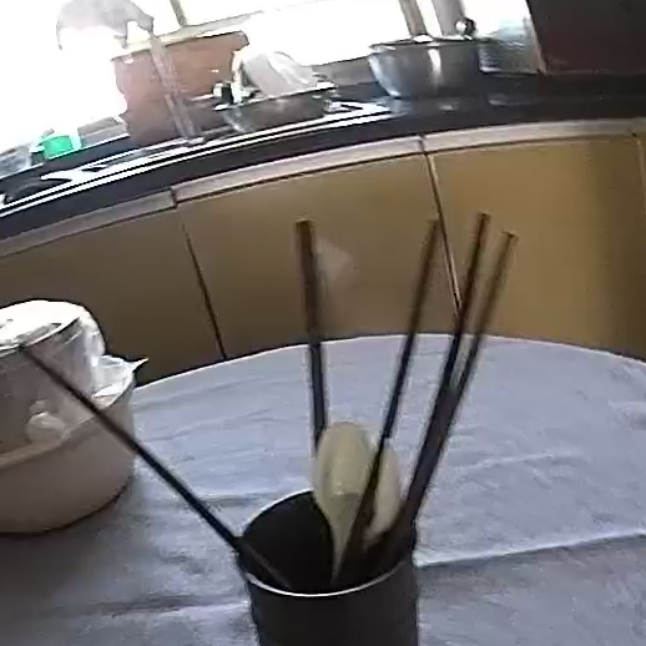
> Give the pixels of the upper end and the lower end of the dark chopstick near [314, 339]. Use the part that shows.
[304, 219] and [320, 459]
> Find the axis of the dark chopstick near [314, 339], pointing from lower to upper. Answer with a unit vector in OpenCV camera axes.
x=-0.04, y=-0.98, z=0.18
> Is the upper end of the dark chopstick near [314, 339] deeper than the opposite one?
yes
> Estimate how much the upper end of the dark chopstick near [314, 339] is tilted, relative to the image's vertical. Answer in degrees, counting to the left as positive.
4
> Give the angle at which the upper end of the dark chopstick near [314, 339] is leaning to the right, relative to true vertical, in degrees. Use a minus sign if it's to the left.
10
